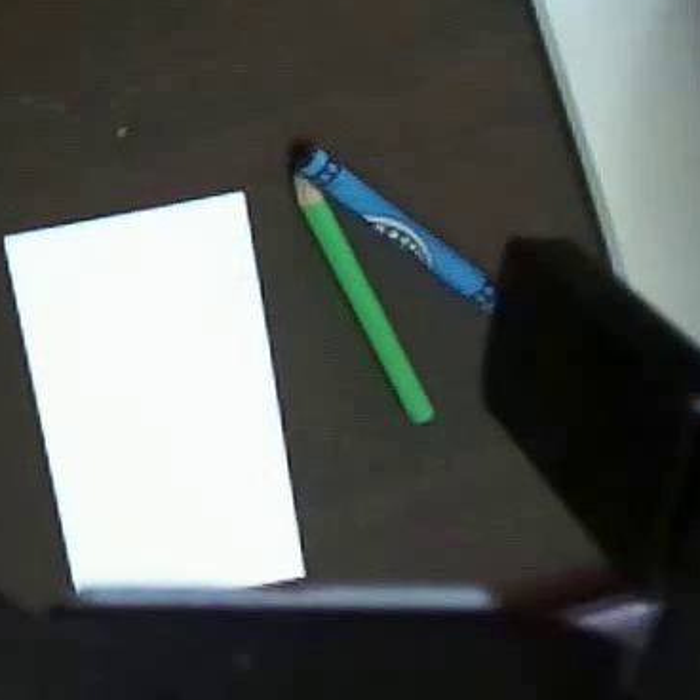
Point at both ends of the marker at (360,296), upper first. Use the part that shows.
(298,177) and (426,422)
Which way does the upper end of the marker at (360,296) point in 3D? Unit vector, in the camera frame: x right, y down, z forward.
x=-0.37, y=-0.78, z=-0.51
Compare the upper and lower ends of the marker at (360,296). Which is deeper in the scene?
lower
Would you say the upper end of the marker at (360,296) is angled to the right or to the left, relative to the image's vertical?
left
